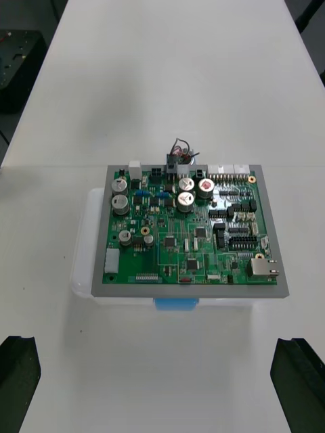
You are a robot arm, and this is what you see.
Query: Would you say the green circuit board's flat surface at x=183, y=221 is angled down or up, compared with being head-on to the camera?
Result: Up.
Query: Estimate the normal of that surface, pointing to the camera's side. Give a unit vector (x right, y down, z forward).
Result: [-0.02, -0.47, -0.88]
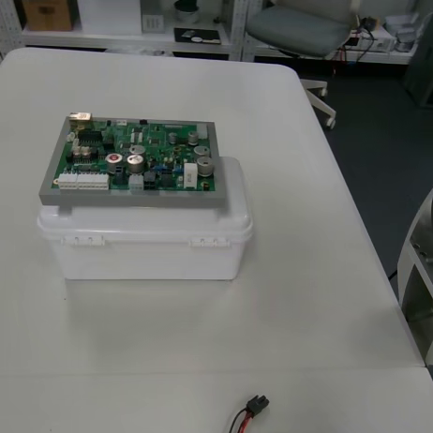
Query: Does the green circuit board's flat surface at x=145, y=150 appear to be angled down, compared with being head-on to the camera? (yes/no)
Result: No.
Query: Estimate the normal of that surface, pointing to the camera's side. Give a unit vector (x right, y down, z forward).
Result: [0.00, -0.75, -0.66]
